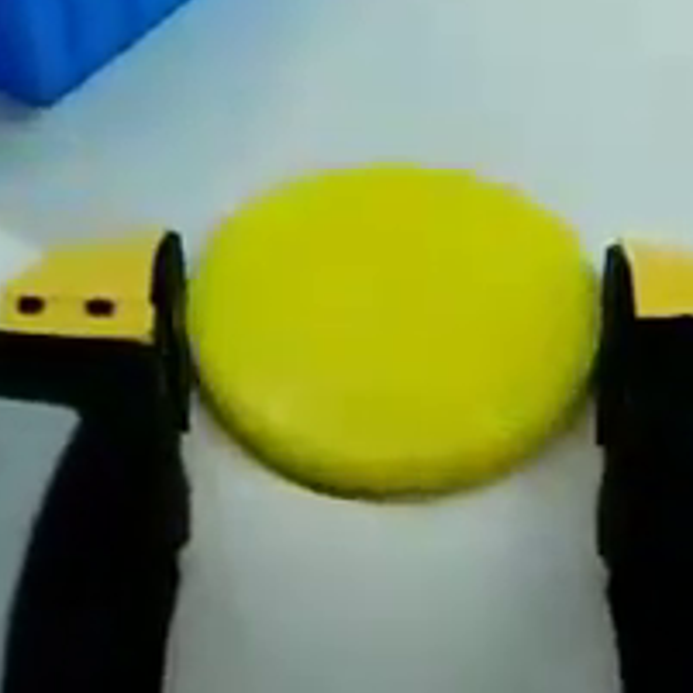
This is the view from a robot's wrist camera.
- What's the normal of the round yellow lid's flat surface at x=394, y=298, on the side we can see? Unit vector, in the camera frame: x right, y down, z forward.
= (0.01, -0.53, -0.85)
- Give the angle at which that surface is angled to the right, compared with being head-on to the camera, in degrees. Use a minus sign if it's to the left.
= 4
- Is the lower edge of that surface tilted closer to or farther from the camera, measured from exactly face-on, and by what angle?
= Closer by 36°
